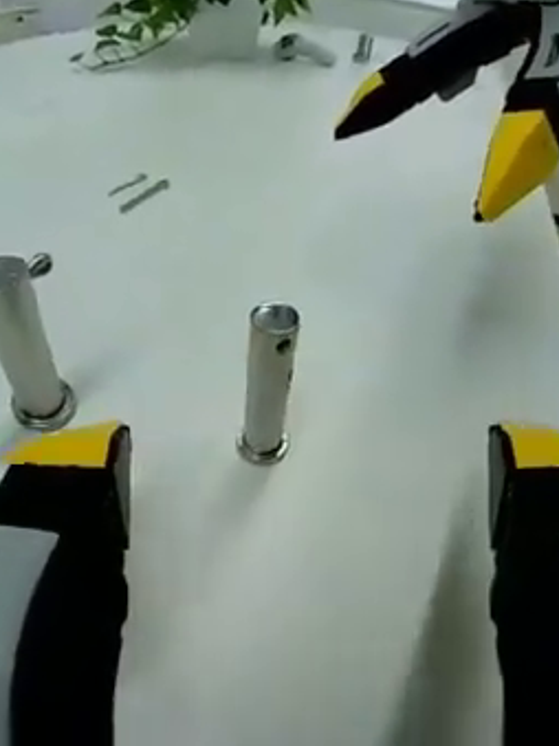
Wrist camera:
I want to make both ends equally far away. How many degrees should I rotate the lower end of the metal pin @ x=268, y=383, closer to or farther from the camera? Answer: Turn it 52° closer to the camera.
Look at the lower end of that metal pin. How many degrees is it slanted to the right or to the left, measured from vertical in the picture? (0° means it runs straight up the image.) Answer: 6° left.
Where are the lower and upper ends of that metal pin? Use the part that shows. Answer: x=260, y=464 and x=276, y=303
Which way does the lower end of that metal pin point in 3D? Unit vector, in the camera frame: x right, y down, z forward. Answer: [-0.08, 0.66, 0.75]
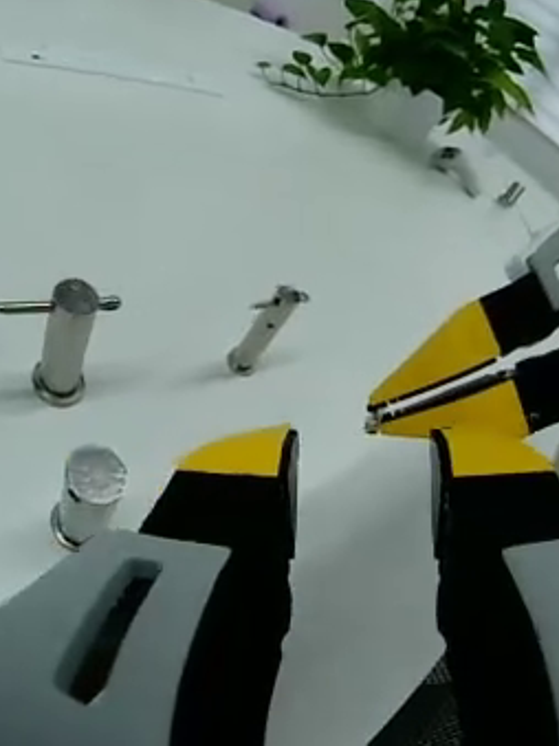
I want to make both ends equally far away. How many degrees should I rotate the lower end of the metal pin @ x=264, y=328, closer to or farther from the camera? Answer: Turn it 42° closer to the camera.
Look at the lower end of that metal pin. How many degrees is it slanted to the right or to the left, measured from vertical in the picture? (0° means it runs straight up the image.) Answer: 35° left.
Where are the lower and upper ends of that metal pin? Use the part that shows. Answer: x=234, y=372 and x=294, y=285
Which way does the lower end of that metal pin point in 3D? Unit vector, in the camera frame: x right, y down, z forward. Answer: [-0.45, 0.56, 0.70]
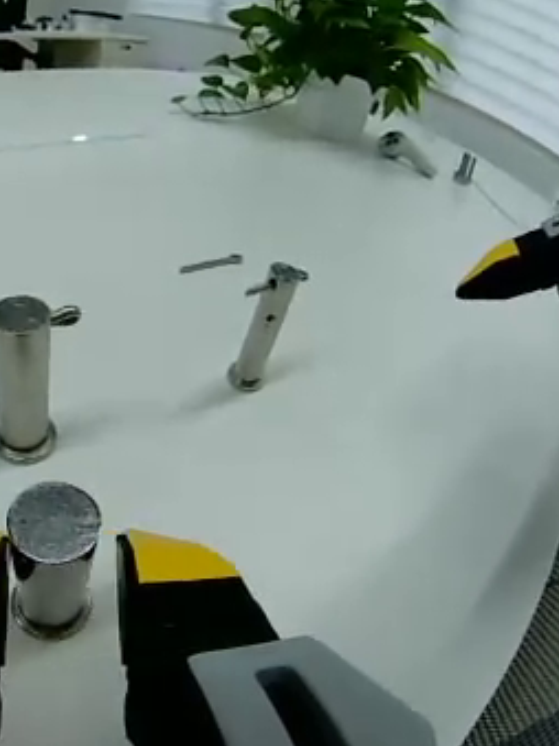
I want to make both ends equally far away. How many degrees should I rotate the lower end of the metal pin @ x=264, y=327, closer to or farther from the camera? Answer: Turn it 36° closer to the camera.
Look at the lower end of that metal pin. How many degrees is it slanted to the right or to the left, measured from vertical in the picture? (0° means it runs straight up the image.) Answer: 21° left.
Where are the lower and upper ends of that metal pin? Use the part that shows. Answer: x=239, y=389 and x=287, y=264
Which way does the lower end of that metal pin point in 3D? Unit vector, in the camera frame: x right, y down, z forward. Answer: [-0.34, 0.70, 0.63]
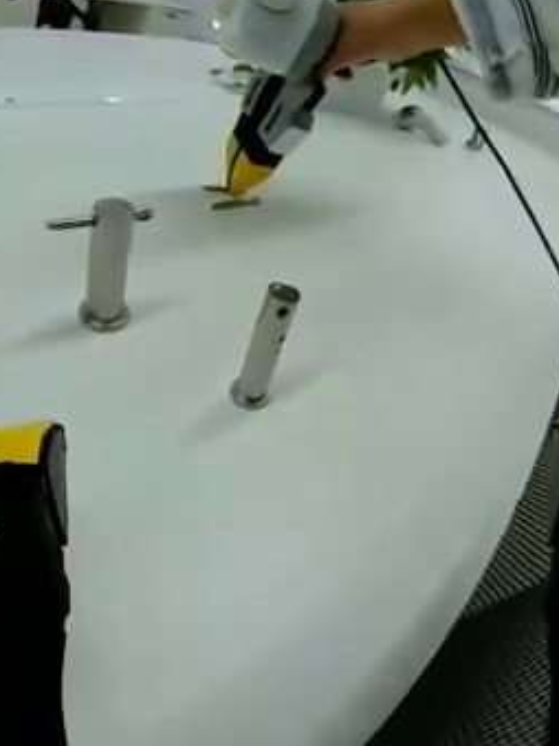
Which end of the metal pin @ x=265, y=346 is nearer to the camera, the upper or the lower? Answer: Upper.
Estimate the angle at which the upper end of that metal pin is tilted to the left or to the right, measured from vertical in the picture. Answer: 19° right.
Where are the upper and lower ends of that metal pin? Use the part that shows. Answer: x=286, y=284 and x=244, y=407
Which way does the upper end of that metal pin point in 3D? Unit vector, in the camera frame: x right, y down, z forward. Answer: [0.25, -0.67, -0.69]
